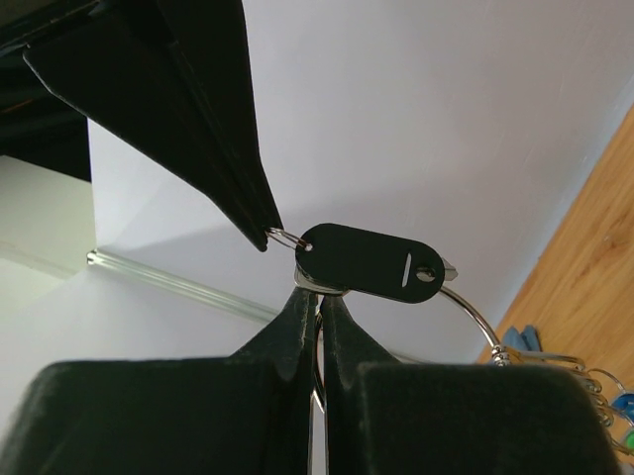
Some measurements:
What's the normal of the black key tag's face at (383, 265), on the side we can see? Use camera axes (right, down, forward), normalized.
(-0.09, -0.35, -0.93)
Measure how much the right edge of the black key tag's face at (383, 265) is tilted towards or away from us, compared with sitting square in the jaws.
towards by 4 deg
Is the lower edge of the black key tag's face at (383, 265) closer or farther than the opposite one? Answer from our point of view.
closer
